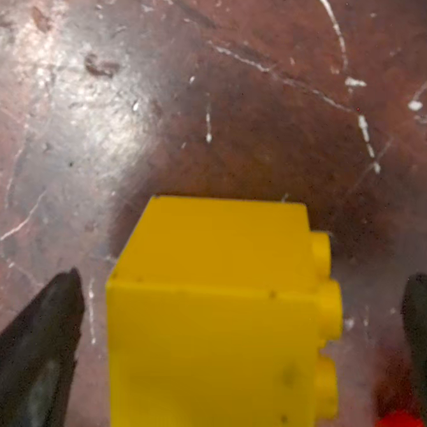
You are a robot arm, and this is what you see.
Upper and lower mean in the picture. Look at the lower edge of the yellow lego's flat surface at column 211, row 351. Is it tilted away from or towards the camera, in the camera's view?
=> away
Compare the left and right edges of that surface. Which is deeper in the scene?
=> the left edge
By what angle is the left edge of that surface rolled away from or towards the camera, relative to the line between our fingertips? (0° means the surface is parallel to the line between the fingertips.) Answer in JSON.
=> {"direction": "away", "degrees": 4}
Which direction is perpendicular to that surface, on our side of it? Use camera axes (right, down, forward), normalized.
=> [-0.11, 0.43, -0.89]
